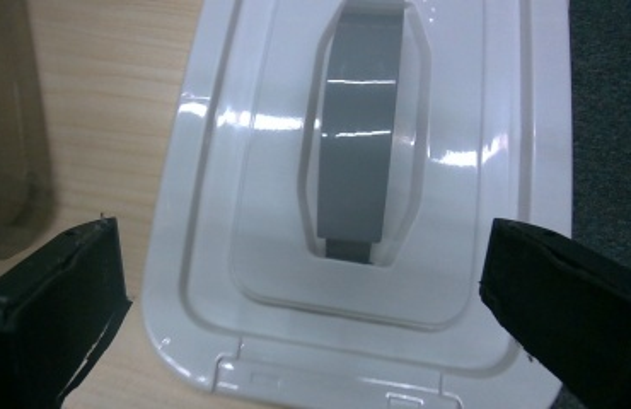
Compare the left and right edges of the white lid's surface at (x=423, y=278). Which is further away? The right edge
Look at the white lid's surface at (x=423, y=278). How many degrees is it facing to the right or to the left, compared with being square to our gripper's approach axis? 4° to the left
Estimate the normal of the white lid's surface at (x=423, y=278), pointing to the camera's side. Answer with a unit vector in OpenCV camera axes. [0.07, -0.24, -0.97]
